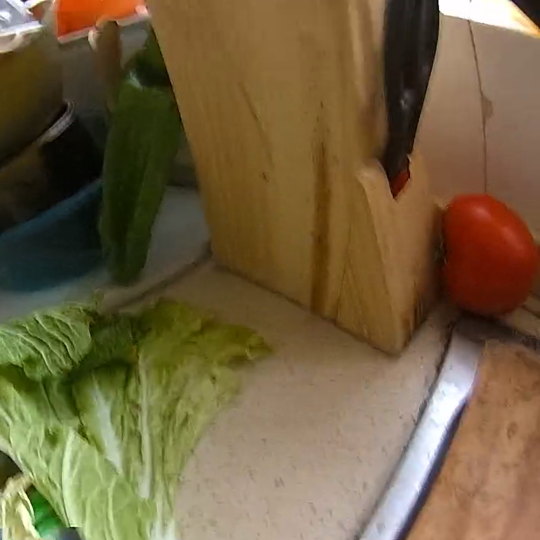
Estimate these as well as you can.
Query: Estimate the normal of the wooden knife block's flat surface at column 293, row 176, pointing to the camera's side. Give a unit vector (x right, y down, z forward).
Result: [-0.61, 0.57, -0.54]
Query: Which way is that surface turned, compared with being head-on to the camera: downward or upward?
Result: down
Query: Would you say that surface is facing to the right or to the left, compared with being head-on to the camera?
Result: left
